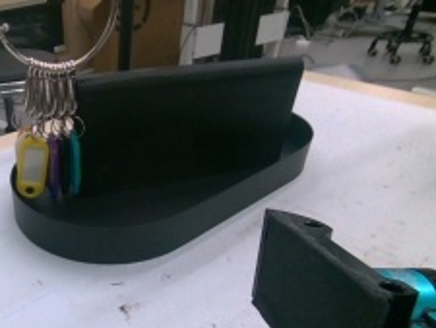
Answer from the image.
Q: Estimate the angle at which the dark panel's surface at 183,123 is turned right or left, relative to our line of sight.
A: 29 deg right
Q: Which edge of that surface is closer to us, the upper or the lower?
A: Upper
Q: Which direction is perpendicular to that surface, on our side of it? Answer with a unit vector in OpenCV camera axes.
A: (0.49, 0.47, -0.74)
